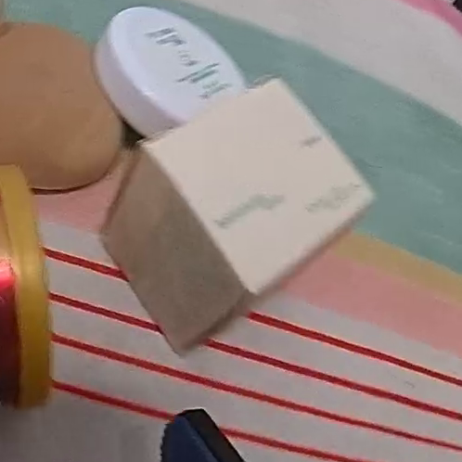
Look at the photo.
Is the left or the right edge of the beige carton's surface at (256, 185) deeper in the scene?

right

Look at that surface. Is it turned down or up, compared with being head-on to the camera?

up

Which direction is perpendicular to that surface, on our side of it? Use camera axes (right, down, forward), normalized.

x=0.39, y=-0.42, z=-0.82

